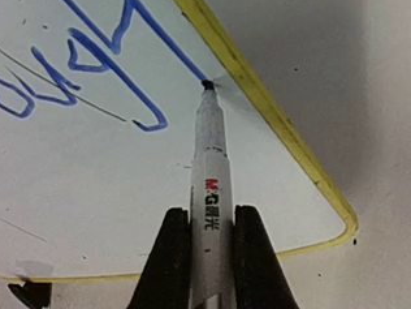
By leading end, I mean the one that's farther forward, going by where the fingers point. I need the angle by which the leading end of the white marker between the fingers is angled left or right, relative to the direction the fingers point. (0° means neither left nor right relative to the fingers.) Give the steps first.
Ends: upper (209, 81); lower (212, 308)
Axis, lower to upper (right, down, forward): x=0.00, y=-0.68, z=0.73
Fingers: x=0.01, y=-0.72, z=0.69
Result: Left by 1 deg
